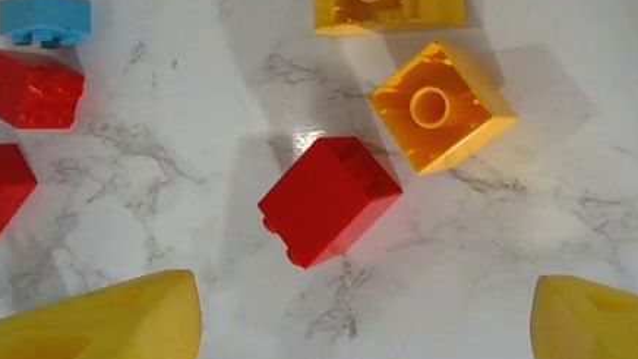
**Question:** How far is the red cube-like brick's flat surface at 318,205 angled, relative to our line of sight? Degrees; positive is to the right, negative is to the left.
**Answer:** -30

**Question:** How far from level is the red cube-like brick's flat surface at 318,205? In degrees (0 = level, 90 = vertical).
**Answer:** 0°

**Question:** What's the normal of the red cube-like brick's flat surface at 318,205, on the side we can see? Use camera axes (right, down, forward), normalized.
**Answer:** [-0.50, 0.07, -0.87]

